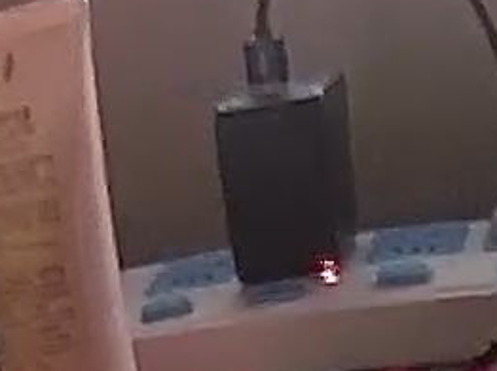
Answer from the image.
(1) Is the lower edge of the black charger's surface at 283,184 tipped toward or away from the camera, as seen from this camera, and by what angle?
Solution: Away by 15°
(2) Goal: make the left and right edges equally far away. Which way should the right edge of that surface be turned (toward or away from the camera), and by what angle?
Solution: Turn it away from the camera by 6°
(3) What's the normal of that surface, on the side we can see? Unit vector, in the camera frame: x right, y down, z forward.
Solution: [-0.12, 0.26, -0.96]
